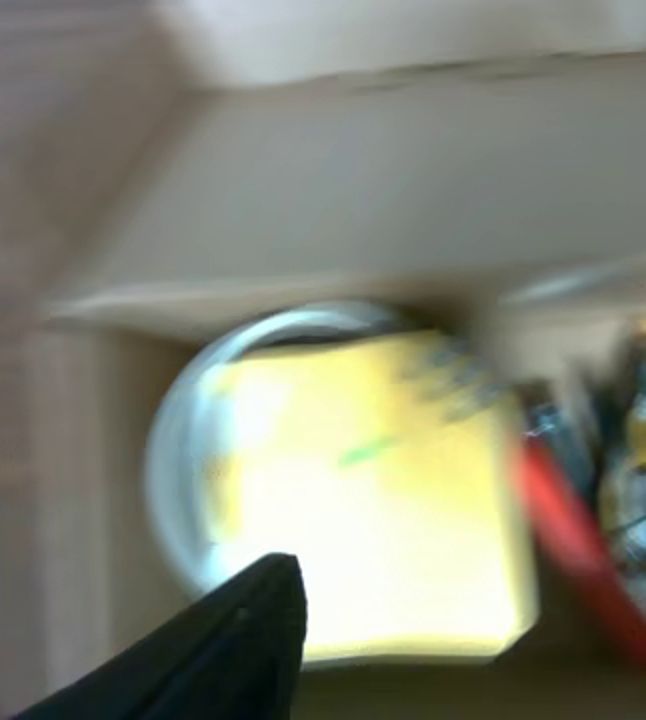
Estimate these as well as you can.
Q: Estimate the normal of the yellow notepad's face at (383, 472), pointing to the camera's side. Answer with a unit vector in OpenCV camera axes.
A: x=-0.28, y=-0.30, z=-0.91
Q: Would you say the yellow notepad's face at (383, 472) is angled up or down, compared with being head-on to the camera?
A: Up.
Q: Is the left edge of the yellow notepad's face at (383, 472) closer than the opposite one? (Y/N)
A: N
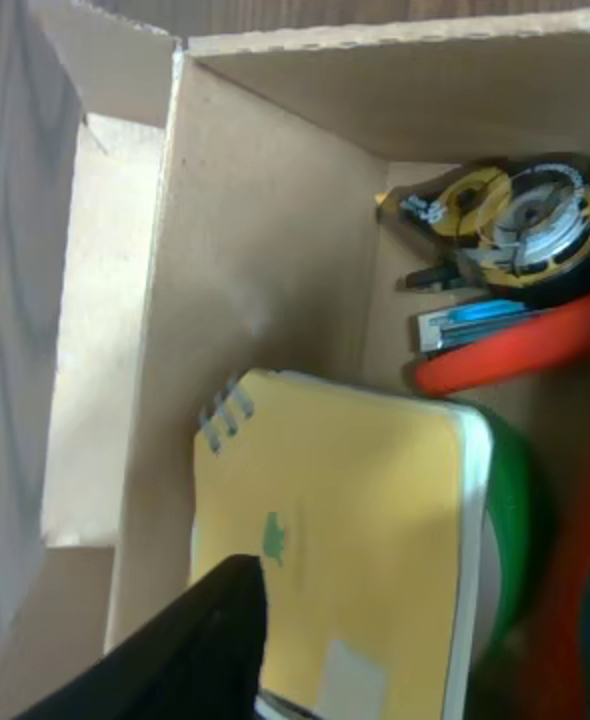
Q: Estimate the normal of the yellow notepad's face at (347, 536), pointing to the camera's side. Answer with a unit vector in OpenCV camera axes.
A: x=-0.68, y=0.08, z=-0.73
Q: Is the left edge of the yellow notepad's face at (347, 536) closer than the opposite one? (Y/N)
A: N
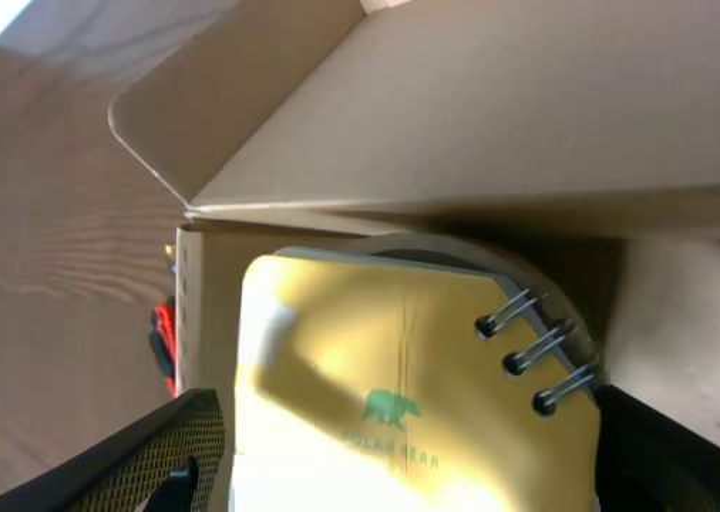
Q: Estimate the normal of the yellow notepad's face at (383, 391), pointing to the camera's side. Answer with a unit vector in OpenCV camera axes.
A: x=-0.48, y=-0.02, z=-0.87
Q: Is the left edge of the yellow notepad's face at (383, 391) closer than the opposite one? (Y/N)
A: N
